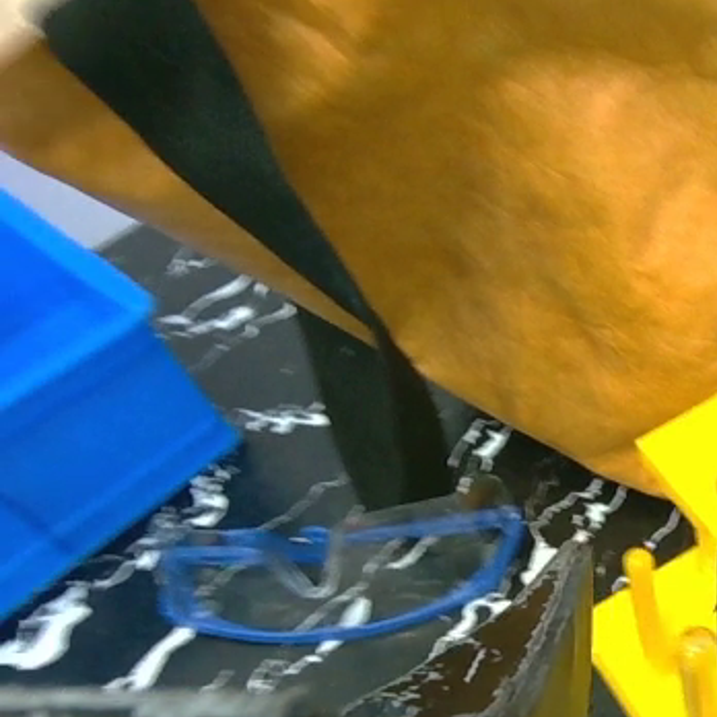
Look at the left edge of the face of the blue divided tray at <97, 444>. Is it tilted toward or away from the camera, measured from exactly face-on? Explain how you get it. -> Normal (right, down, forward): [0.57, 0.39, -0.72]
Result: Toward
